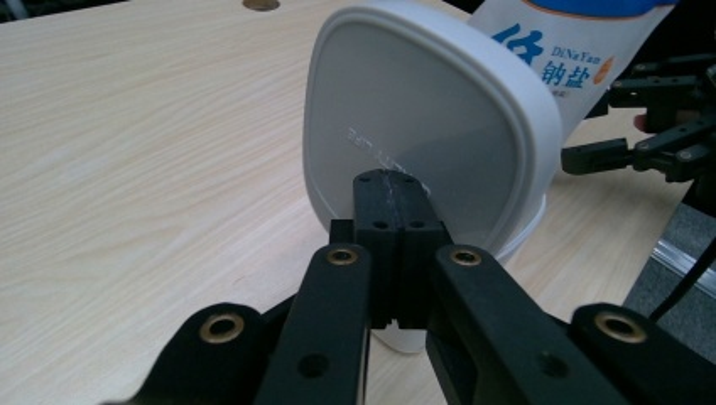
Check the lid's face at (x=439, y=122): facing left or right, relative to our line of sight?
left
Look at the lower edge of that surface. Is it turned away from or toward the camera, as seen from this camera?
away
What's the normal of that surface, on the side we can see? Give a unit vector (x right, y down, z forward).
(-0.62, 0.42, -0.66)
